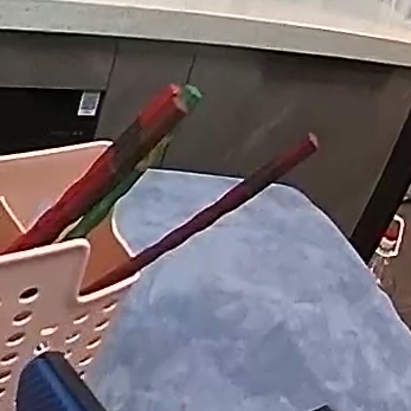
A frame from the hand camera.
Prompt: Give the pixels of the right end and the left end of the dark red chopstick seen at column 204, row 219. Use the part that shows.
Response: column 316, row 138 and column 85, row 294

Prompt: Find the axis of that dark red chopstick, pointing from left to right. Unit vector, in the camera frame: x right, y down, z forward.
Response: (0.79, -0.50, -0.35)

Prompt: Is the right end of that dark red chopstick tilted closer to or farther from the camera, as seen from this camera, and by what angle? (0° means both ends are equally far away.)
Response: 22° closer

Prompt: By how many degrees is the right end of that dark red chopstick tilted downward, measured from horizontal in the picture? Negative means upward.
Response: -34

